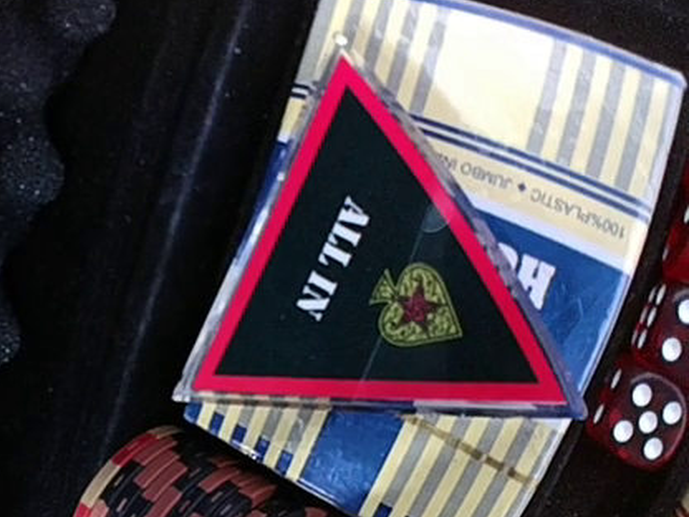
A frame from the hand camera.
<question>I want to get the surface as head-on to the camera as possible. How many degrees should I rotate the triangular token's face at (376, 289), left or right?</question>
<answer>Turn it right by 12°.</answer>
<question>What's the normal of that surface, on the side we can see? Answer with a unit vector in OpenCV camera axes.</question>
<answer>x=-0.26, y=-0.02, z=-0.96</answer>
